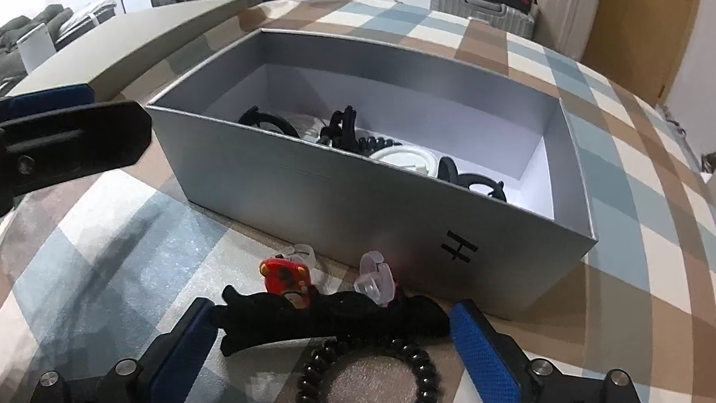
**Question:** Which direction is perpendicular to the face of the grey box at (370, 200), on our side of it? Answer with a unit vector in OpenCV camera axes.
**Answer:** (-0.36, 0.69, -0.63)

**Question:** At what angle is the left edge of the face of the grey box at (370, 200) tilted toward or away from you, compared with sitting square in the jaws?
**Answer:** Away from me by 24 degrees

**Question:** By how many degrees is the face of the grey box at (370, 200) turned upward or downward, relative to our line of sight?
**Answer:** Downward by 47 degrees

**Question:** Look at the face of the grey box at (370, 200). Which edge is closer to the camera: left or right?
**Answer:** The right edge

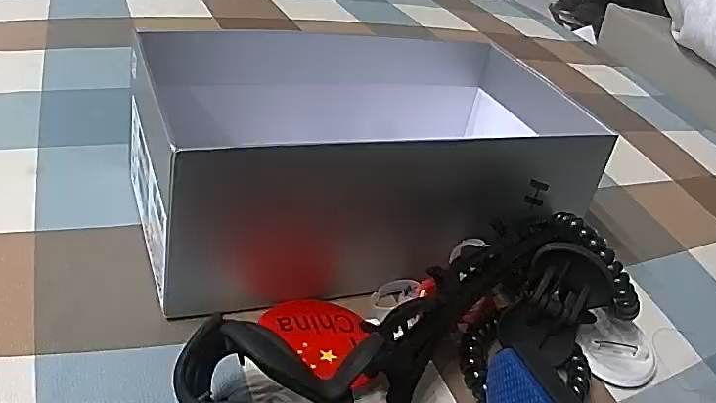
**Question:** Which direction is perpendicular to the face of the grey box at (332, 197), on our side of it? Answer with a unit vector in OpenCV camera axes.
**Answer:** (0.40, 0.58, -0.71)

